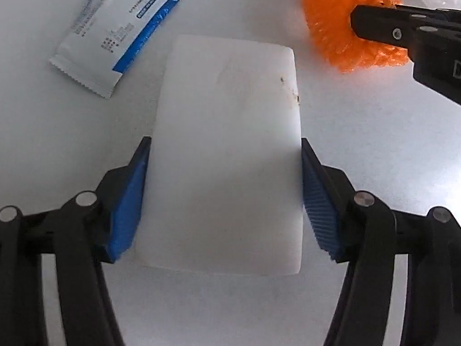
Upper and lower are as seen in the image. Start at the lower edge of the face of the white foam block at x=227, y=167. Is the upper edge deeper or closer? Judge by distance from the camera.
Deeper.
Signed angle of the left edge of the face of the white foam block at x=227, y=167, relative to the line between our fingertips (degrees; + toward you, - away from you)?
2
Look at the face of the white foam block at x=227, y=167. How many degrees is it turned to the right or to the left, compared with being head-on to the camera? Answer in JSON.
{"direction": "right", "degrees": 4}
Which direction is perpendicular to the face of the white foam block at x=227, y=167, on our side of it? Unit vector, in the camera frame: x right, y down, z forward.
[0.08, -0.19, -0.98]
